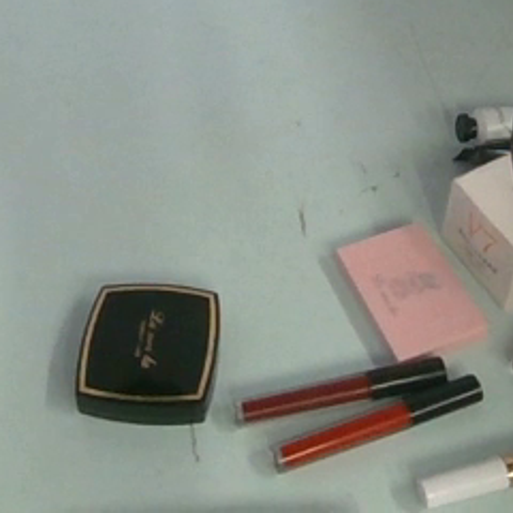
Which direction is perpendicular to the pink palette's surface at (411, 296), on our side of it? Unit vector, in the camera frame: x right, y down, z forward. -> (-0.03, -0.59, -0.81)
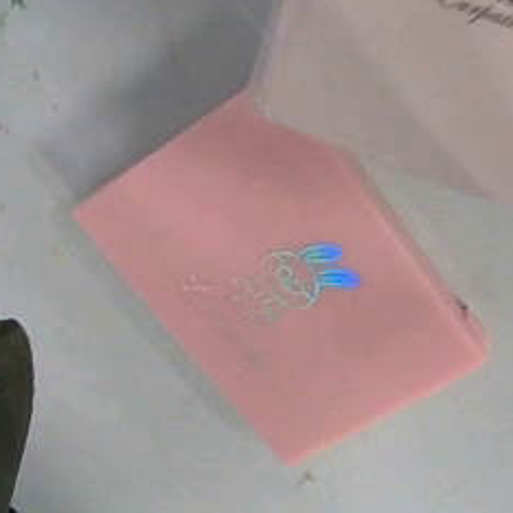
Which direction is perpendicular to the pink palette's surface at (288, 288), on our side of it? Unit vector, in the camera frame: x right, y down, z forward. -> (-0.16, 0.43, -0.89)
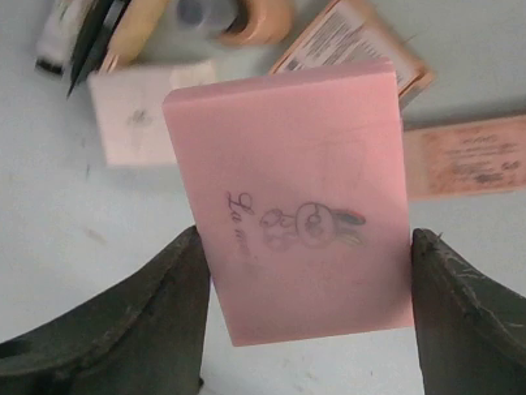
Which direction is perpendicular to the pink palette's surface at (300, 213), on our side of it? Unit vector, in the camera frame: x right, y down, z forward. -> (-0.09, 0.48, -0.87)
